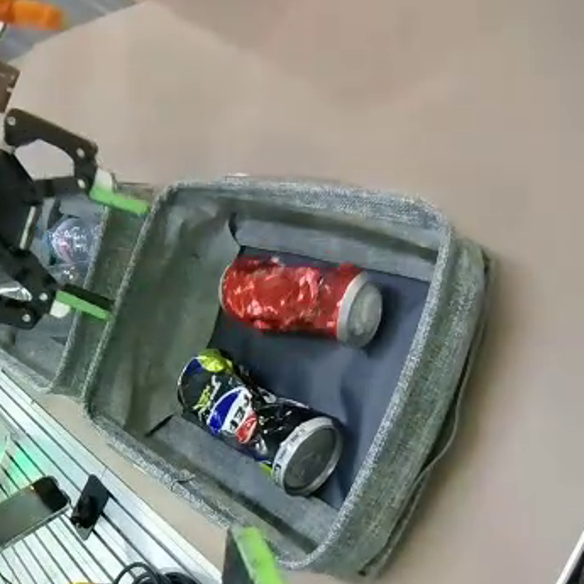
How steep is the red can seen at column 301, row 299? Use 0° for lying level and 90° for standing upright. 4 degrees
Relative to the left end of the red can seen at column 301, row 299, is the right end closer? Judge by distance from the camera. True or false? True
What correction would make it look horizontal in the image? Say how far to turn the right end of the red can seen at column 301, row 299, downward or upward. Turn it upward by 9 degrees
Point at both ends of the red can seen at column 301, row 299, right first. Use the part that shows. column 381, row 312 and column 221, row 287
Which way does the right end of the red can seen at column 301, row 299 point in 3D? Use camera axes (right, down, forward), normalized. x=0.79, y=0.10, z=-0.60
